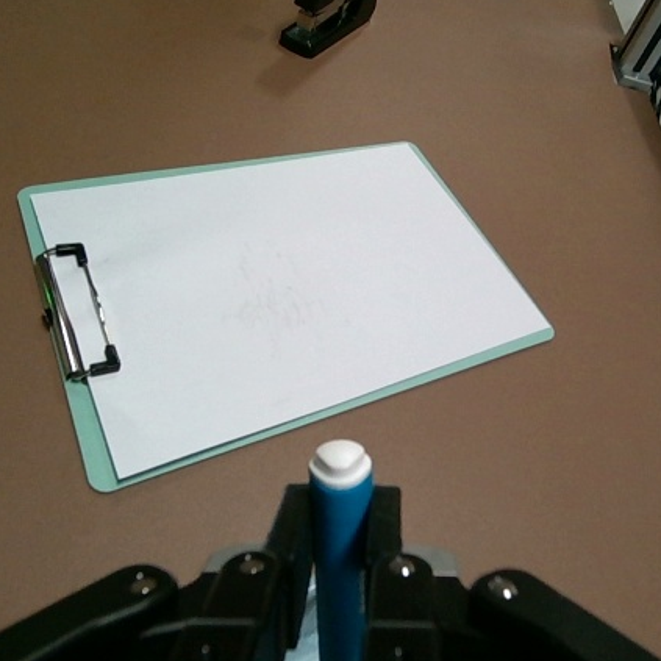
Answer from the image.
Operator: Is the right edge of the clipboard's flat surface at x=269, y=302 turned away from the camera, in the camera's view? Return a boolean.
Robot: True
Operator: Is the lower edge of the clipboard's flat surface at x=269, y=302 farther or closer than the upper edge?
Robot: Closer
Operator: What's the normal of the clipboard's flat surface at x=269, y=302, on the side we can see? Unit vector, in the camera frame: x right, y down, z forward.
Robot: x=0.19, y=-0.59, z=-0.79
